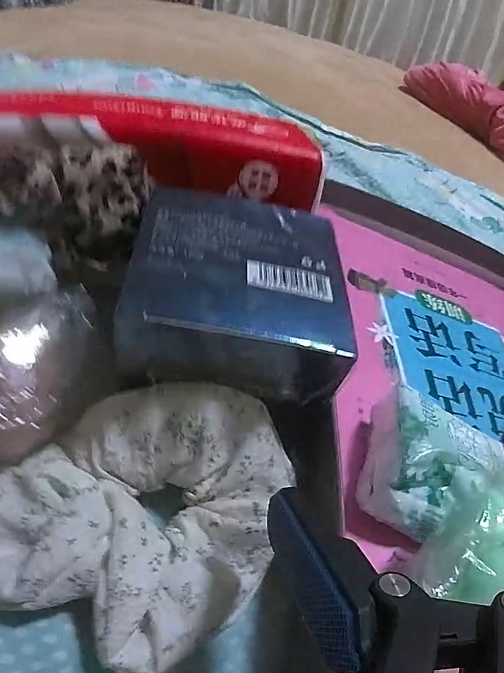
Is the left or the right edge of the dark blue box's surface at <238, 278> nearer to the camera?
left
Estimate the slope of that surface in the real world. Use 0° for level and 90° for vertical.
5 degrees
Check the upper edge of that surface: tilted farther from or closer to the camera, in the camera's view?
farther
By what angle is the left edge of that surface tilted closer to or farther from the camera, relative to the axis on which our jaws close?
closer by 2 degrees
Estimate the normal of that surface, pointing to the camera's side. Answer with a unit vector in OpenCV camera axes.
(0.25, -0.63, -0.74)
